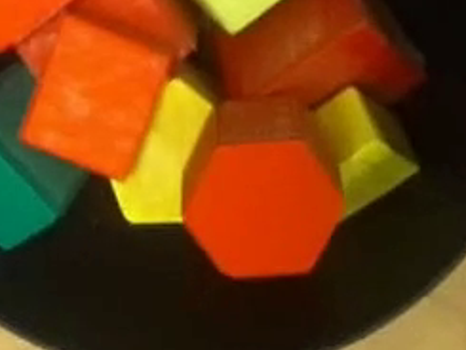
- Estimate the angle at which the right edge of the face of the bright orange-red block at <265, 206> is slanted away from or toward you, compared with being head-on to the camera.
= Toward by 1°
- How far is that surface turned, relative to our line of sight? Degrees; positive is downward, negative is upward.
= 31
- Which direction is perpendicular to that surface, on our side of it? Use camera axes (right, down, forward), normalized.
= [-0.03, 0.49, -0.87]
